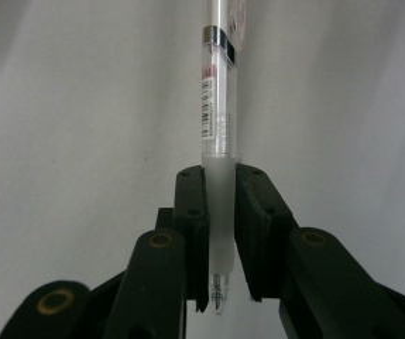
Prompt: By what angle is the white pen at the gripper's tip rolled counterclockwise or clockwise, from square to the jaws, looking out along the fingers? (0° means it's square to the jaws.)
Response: counterclockwise by 1 degree

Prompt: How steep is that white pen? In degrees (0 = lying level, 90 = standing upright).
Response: 6 degrees

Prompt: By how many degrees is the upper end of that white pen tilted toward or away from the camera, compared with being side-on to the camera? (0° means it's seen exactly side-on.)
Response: toward by 2 degrees

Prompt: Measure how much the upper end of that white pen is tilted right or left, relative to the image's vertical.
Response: left by 1 degree

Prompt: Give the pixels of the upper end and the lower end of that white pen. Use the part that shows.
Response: (217, 0) and (222, 313)

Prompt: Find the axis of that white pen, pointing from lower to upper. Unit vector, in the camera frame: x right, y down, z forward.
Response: [-0.02, -1.00, -0.06]

